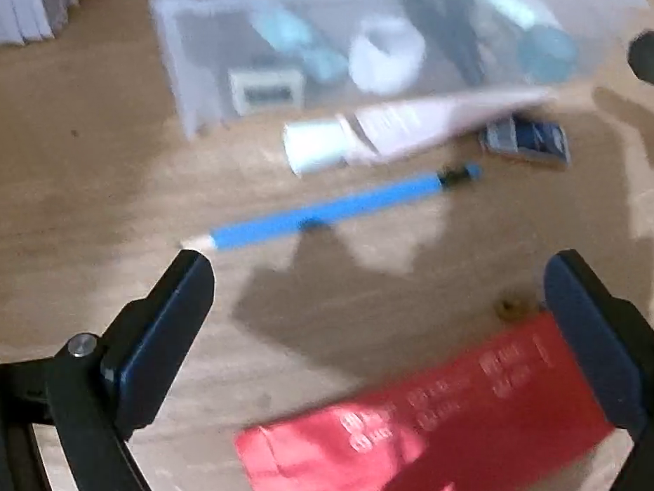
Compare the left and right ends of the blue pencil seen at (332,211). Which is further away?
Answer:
The right end.
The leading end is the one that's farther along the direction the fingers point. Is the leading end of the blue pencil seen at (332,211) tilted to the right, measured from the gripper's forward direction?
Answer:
Yes.
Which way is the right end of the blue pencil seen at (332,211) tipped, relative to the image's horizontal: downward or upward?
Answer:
Up.
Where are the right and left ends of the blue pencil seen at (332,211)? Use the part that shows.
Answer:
(480,169) and (183,248)
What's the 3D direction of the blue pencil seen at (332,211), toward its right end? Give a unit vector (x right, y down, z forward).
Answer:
[0.95, -0.27, 0.17]
